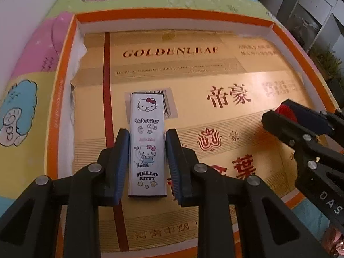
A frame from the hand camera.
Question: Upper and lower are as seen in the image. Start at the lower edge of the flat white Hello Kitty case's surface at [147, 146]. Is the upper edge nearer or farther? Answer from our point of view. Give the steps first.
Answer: Normal (right, down, forward): (0.11, -0.33, -0.94)
Result: Farther.

